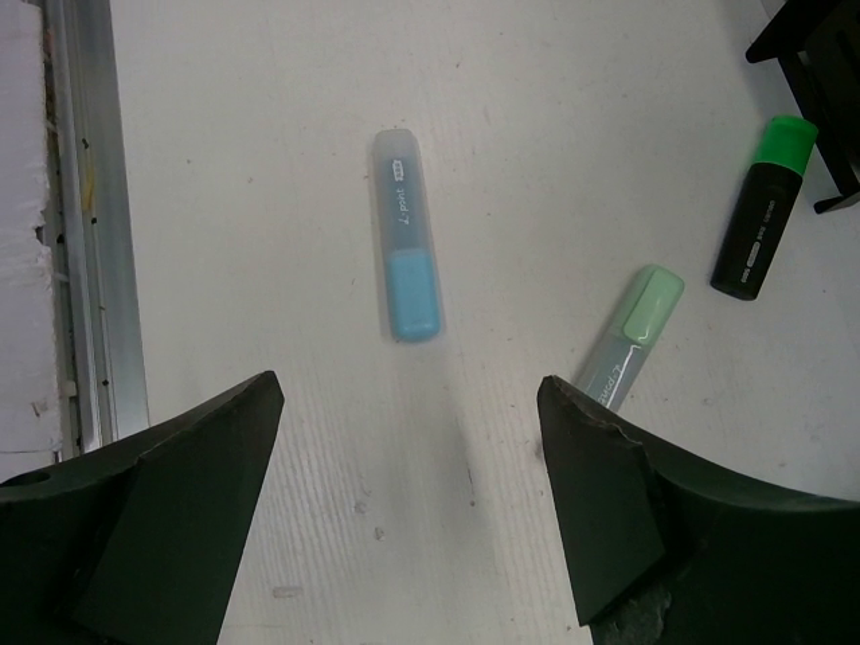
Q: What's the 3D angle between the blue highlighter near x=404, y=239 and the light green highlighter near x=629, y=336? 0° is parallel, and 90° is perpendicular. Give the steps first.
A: Ends: upper x=390, y=130; lower x=418, y=341
Axis, lower to upper (right, down, forward): [-0.13, -0.95, 0.28]
Other ends: upper x=667, y=270; lower x=593, y=400
Other axis, lower to upper: [0.52, -0.85, 0.11]
Result: 40°
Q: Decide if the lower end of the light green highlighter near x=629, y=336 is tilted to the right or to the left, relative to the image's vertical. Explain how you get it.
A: Ends: lower x=593, y=400; upper x=667, y=270
Result: to the left
